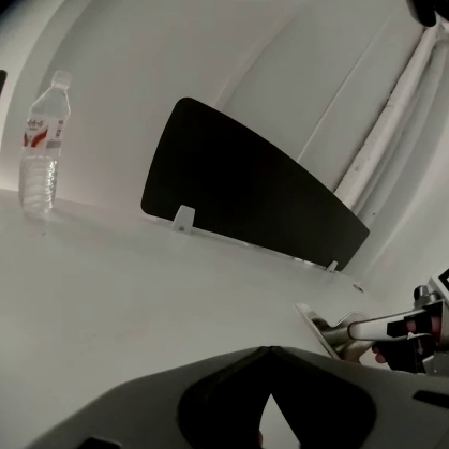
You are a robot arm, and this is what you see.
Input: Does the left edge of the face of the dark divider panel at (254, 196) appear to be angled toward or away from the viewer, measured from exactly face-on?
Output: Toward.
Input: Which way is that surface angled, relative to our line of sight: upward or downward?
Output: Down.
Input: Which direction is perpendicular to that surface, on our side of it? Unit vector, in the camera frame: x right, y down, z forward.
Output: [0.21, 0.36, -0.91]
